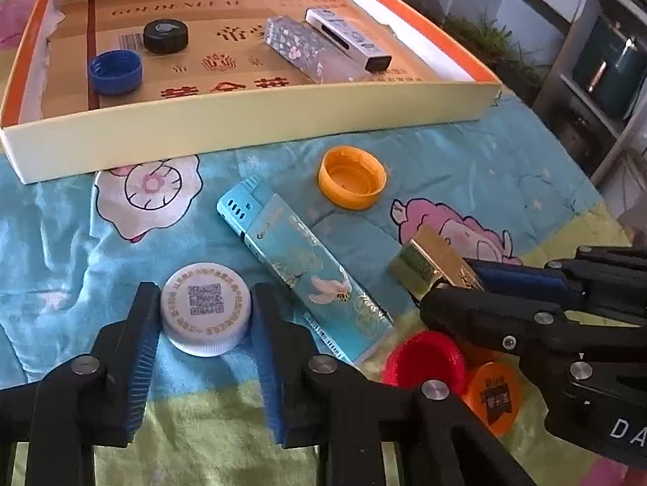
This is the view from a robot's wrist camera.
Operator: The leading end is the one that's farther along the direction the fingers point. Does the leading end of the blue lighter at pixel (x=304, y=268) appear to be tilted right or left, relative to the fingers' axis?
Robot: left
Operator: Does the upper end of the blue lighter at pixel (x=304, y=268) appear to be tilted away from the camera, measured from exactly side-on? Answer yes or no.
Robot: yes
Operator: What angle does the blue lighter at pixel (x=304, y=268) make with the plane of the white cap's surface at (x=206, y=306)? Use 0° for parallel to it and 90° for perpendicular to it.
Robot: 0 degrees
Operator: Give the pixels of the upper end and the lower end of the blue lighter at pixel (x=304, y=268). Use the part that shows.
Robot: (x=232, y=187) and (x=375, y=349)
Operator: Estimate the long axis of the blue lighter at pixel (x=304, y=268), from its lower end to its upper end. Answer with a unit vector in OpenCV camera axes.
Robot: (-0.67, -0.70, 0.26)
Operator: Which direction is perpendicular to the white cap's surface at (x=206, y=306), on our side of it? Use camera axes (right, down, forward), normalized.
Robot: (0.27, -0.54, -0.80)
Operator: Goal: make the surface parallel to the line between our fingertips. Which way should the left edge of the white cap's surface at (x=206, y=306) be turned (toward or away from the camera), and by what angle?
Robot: turn it 1 degree away from the camera
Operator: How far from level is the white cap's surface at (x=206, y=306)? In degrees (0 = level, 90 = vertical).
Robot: 1 degree
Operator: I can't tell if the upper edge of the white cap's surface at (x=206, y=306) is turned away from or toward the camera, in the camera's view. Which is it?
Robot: away
